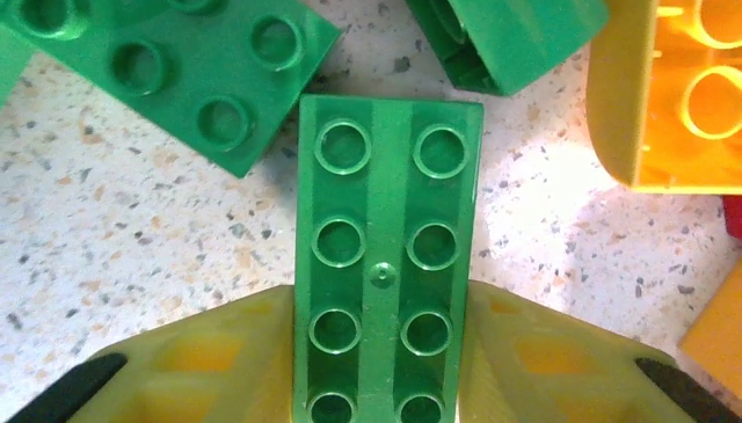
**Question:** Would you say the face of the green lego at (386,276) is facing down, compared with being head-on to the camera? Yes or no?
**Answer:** yes

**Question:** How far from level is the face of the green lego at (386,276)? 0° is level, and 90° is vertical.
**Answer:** 1 degree

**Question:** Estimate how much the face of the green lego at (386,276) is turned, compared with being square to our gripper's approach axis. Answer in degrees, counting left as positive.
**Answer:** -3

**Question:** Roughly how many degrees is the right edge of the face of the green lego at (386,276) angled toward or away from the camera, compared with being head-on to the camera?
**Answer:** away by 4 degrees

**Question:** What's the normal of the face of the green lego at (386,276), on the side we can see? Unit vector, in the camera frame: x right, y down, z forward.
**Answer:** [0.04, 0.31, -0.95]

